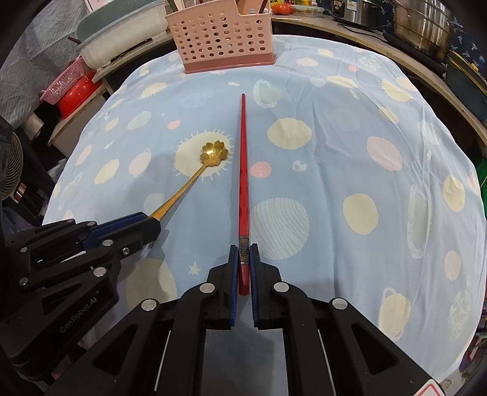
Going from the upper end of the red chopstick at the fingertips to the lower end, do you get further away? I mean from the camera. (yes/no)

no

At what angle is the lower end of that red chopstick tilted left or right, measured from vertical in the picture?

0°

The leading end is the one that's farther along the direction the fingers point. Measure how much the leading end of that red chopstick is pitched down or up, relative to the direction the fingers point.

46° up

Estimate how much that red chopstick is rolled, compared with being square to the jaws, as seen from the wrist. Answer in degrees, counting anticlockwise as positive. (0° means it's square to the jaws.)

1

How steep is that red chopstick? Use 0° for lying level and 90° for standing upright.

2°

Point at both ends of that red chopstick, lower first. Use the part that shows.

(244, 295) and (243, 93)

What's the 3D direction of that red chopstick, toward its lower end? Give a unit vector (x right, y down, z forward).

[0.00, 0.85, -0.52]

